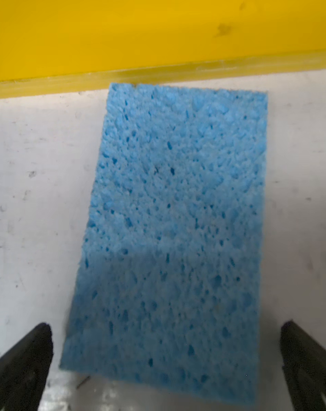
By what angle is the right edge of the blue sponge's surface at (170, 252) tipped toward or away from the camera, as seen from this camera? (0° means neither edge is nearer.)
toward by 4°
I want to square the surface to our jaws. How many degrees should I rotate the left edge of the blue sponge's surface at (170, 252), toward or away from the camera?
turn it toward the camera by 5°
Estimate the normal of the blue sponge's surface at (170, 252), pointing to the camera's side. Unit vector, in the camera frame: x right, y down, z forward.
x=-0.09, y=-0.18, z=-0.98
